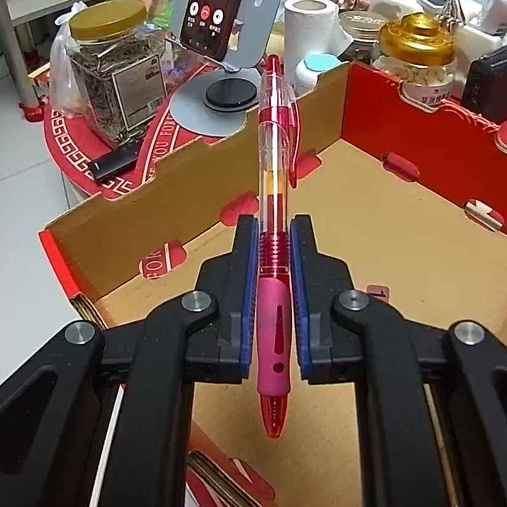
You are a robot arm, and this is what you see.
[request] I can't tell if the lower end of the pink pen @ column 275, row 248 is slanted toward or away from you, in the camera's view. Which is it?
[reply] toward
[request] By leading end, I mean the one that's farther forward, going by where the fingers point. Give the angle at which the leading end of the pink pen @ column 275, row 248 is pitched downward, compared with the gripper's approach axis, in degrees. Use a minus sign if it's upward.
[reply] -42
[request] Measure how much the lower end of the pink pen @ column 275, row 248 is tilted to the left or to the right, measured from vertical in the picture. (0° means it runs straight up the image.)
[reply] 0 deg
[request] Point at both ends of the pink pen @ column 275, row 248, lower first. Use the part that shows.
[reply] column 273, row 438 and column 276, row 55
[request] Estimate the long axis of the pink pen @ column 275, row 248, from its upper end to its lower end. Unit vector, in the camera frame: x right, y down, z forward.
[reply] (-0.03, 0.97, -0.24)
